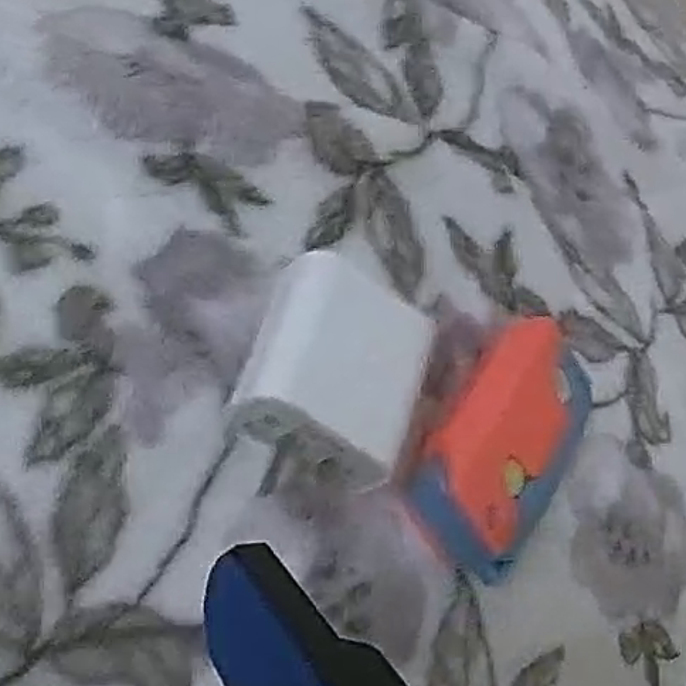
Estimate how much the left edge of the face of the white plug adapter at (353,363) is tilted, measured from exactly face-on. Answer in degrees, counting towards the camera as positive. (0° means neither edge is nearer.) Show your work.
Normal (right, down, forward): x=0.50, y=-0.32, z=-0.80
Result: 32

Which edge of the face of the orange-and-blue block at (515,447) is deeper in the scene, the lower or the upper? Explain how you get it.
Normal (right, down, forward): x=0.57, y=-0.30, z=-0.77
Result: upper

